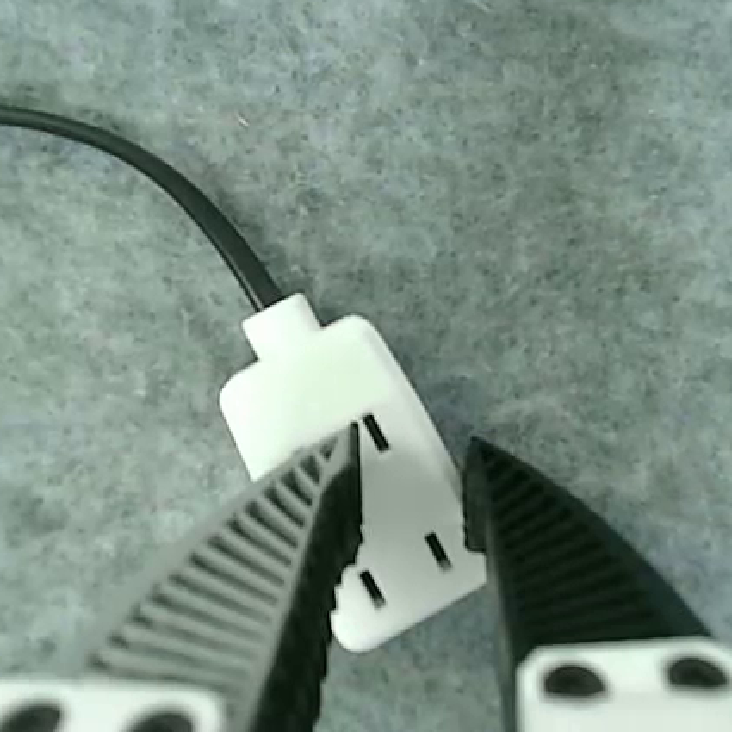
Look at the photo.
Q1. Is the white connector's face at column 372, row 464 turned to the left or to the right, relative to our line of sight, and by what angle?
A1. 6° to the left.

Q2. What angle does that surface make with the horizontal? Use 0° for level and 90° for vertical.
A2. 12°.

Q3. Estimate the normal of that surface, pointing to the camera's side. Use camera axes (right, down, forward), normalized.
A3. (-0.11, -0.03, -0.99)

